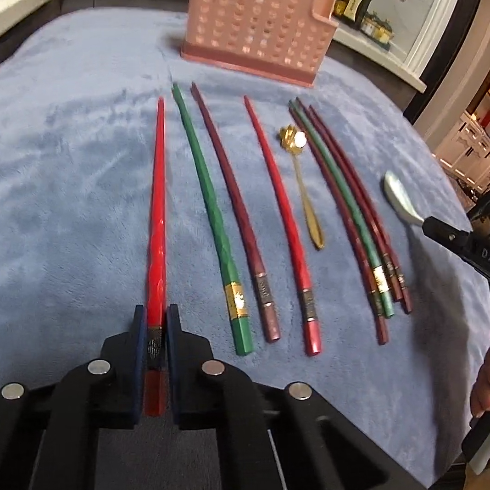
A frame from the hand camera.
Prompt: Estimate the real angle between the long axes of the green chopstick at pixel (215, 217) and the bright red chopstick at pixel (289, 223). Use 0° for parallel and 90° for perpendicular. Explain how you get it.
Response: Ends: lower (246, 354); upper (173, 83)
Axis, upper to lower (right, down, forward): [0.26, 0.88, -0.40]
Other ends: upper (244, 96); lower (315, 355)
Other axis, lower to upper: [-0.15, -0.88, 0.46]
Result: 7°

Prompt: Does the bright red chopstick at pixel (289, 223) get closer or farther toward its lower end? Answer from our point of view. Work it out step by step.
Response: Ends: lower (315, 355); upper (244, 96)
Axis, upper to lower (right, down, forward): [0.15, 0.88, -0.46]
Result: closer

